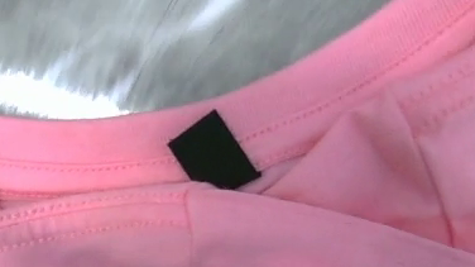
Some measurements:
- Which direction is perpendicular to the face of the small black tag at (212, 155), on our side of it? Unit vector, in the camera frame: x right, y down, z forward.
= [0.03, -0.04, -1.00]
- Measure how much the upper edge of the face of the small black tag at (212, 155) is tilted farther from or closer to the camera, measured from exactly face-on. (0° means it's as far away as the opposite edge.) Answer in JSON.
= {"direction": "none", "degrees": 0}
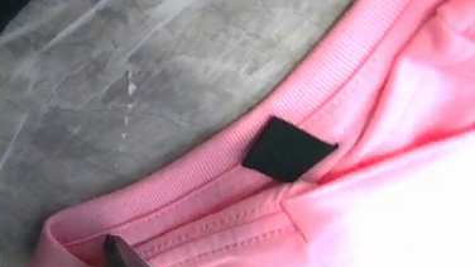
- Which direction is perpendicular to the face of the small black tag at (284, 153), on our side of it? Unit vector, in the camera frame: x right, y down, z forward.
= [0.19, 0.41, -0.89]
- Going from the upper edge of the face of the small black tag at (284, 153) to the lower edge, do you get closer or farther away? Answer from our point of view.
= Farther away.
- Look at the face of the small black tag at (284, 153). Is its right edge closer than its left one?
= No.
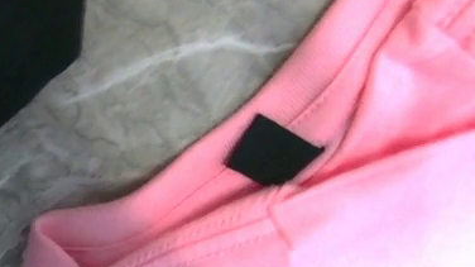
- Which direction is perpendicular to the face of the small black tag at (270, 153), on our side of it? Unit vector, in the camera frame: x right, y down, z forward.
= [0.33, 0.29, -0.90]
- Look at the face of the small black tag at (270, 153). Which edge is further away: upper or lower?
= Lower.
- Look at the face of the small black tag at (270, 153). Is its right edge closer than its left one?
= No.
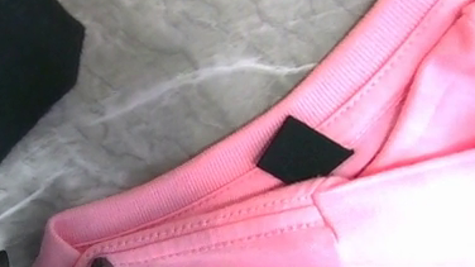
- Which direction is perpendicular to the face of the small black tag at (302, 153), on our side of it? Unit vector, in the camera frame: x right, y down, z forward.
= [0.16, 0.24, -0.96]
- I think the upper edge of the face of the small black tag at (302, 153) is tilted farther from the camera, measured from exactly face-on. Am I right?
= No.
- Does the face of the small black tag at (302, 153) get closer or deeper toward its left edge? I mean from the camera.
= Closer.
